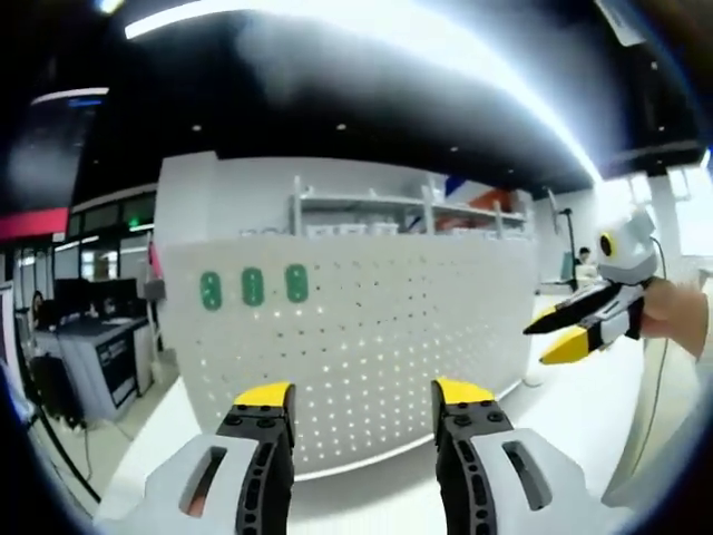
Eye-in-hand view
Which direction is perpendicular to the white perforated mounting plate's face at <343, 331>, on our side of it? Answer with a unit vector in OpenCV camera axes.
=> (0.36, -0.02, -0.93)
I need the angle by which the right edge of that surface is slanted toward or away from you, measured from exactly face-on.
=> 19 degrees away from me
